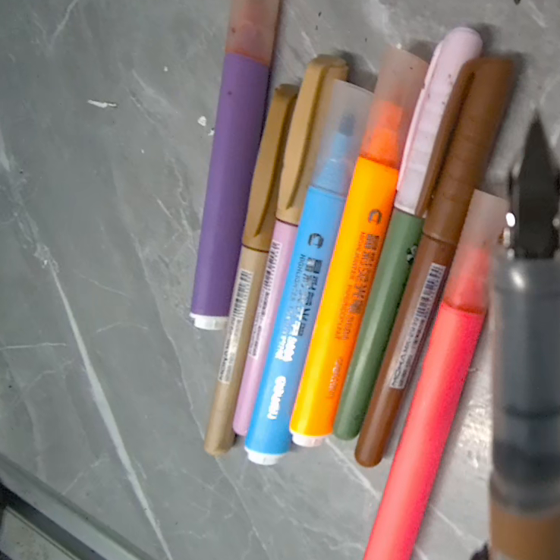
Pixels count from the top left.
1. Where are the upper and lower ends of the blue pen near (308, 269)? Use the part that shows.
(355, 85) and (259, 463)
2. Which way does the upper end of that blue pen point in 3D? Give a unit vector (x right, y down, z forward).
(0.23, -0.95, -0.20)
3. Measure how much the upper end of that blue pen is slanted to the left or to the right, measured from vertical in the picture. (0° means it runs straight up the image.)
14 deg to the right
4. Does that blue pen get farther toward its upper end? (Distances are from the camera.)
no
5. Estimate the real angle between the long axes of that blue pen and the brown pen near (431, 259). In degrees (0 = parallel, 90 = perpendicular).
4 deg
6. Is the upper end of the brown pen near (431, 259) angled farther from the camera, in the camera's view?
no
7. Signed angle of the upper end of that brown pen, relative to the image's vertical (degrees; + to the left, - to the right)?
-17
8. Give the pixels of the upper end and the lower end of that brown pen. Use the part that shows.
(495, 53) and (367, 467)
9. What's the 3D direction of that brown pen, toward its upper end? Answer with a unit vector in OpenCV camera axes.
(0.25, -0.93, -0.26)
